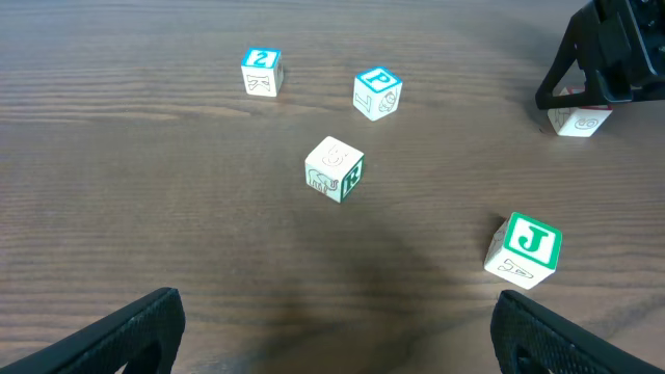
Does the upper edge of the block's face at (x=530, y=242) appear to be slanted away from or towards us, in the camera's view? Away
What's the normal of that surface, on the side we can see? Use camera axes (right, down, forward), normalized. [0.00, -0.57, -0.82]
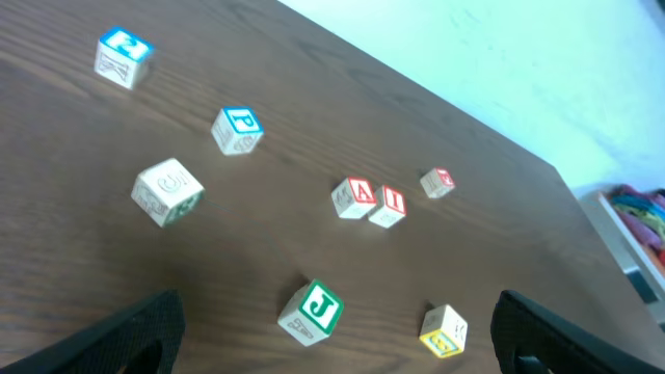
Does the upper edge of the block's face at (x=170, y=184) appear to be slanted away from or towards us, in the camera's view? Away
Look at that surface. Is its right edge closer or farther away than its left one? Farther away
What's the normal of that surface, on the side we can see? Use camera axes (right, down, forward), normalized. [0.58, -0.52, -0.63]
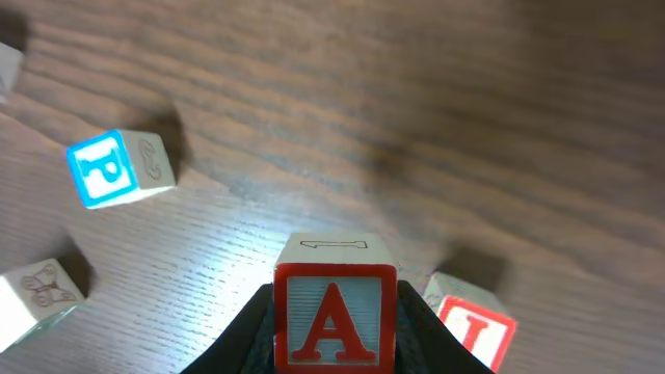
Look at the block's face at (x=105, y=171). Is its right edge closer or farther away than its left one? Closer
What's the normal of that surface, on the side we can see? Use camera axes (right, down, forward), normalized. [-0.13, 0.06, -0.99]
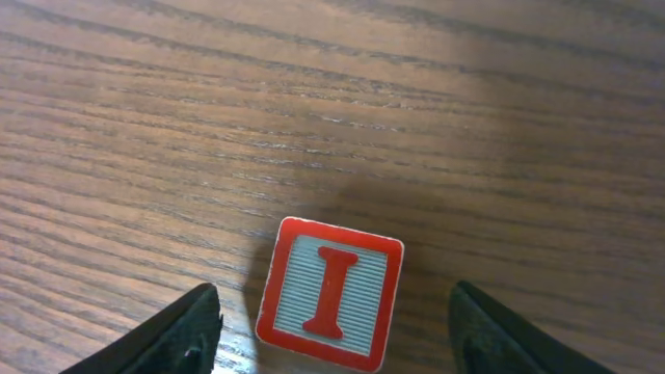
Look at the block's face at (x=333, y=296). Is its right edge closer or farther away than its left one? Closer
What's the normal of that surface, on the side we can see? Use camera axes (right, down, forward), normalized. [-0.14, -0.20, -0.97]
